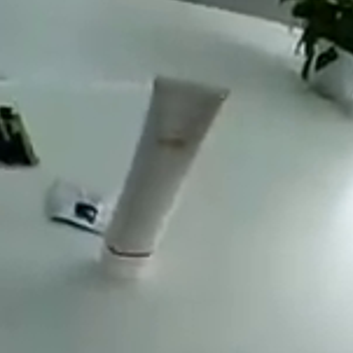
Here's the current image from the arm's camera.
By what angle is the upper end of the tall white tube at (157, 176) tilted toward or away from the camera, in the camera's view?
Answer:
toward by 31 degrees
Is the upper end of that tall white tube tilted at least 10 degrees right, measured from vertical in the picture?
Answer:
yes
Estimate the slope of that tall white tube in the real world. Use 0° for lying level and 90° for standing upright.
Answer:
88 degrees
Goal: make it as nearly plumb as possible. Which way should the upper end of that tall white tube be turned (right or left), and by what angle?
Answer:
turn it right by 2 degrees
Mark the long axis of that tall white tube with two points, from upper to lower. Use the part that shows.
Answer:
(195, 77) and (117, 274)
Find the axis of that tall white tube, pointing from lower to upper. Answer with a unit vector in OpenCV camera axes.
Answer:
(0.34, -0.81, -0.48)
